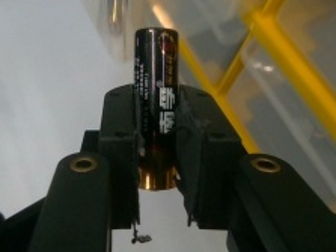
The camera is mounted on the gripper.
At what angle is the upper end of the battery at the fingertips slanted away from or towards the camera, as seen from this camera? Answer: 7° towards the camera
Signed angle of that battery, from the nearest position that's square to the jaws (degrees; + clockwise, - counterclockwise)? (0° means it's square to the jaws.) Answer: -1
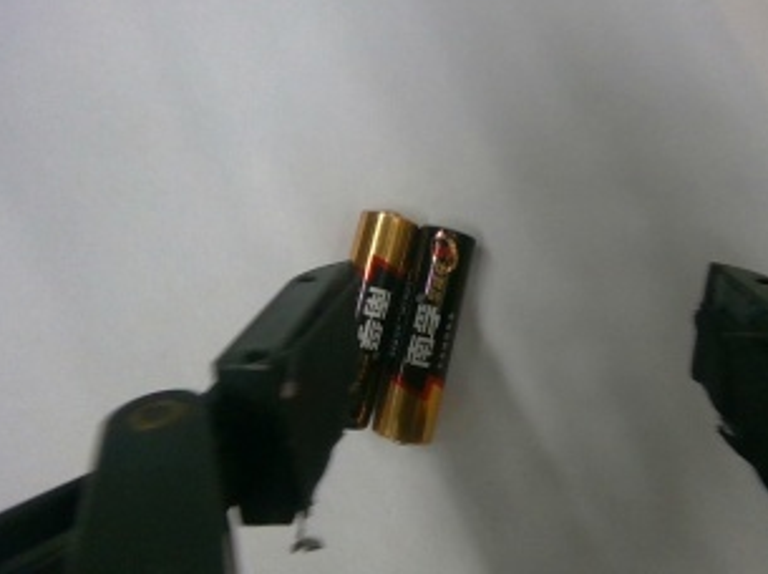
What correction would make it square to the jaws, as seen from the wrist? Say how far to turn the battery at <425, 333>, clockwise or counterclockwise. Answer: turn it 12° counterclockwise
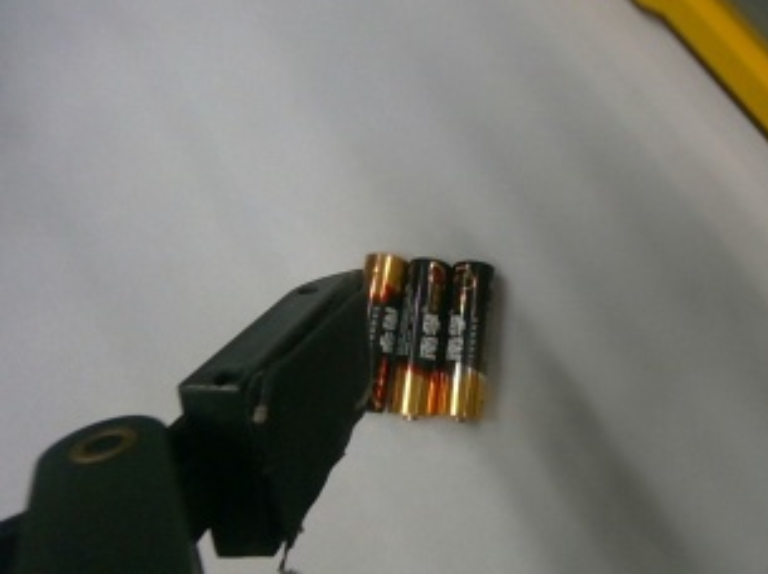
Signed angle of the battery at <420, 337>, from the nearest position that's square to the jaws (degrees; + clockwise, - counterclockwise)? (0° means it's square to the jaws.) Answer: 7
